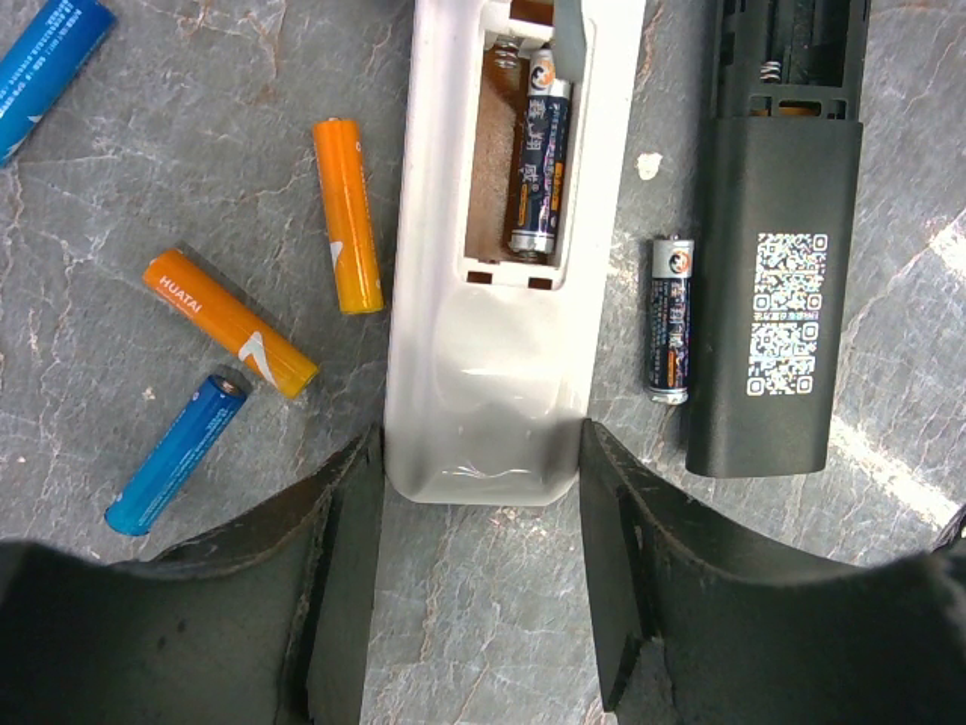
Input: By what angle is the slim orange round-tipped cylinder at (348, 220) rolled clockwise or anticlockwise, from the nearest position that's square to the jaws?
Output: anticlockwise by 7°
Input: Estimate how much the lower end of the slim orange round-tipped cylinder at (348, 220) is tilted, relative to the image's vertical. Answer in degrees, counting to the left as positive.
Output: -9
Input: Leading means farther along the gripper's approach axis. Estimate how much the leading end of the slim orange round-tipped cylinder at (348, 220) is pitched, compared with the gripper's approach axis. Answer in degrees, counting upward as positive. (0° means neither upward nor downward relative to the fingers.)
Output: 53
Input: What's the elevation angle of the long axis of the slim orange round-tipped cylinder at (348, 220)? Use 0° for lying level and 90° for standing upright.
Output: 1°
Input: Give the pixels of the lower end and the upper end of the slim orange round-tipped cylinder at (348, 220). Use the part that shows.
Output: (362, 313) and (333, 119)
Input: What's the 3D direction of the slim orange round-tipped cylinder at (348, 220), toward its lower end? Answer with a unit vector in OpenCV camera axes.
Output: (0.11, 0.97, 0.22)
